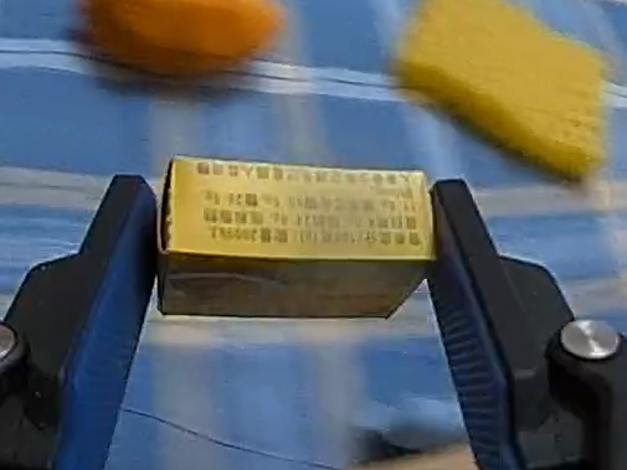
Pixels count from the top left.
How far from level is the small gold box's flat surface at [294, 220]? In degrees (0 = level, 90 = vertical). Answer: 11 degrees
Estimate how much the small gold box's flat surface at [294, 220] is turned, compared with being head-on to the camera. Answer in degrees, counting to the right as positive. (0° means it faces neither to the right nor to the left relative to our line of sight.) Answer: 12
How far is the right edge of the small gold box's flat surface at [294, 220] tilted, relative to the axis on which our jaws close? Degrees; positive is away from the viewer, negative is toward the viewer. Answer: 11
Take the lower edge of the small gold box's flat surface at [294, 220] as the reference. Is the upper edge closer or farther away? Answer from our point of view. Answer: farther away
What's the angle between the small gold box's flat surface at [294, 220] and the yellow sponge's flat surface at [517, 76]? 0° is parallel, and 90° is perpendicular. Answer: 7 degrees
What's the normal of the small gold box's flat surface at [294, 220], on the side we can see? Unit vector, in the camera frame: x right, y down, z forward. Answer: (0.22, -0.33, -0.92)
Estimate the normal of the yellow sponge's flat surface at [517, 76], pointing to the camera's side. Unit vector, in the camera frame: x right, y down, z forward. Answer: (0.28, -0.41, -0.87)
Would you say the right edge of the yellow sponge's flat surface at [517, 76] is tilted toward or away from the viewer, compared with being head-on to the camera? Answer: away
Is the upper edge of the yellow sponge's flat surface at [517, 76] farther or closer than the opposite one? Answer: farther
